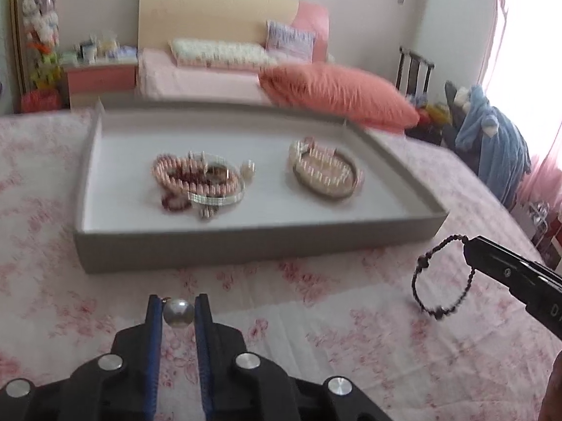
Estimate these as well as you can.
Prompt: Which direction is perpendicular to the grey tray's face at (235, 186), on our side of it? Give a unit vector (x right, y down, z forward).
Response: [0.30, -0.74, -0.60]

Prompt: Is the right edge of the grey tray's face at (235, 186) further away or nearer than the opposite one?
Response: Further away

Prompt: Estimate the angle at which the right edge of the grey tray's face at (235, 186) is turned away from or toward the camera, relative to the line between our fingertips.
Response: Away from the camera by 3°

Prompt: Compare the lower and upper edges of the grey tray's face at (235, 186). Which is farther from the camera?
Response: The upper edge

